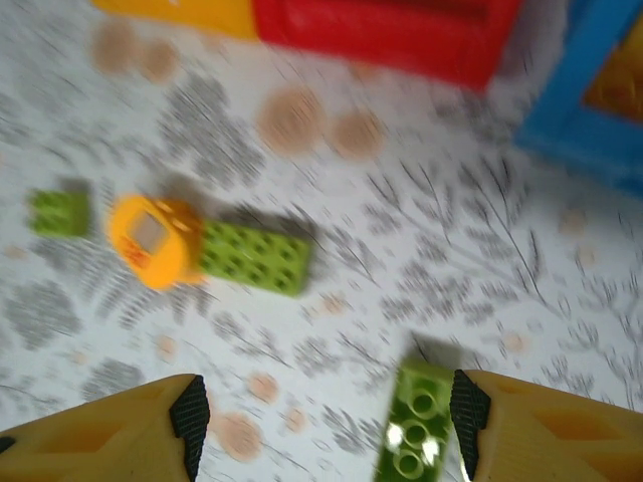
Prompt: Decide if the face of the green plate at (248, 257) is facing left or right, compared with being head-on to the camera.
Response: left

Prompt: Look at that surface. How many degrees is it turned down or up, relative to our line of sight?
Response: 2 deg down

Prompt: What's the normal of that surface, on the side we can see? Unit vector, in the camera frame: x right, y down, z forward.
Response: (-0.29, -0.01, -0.96)

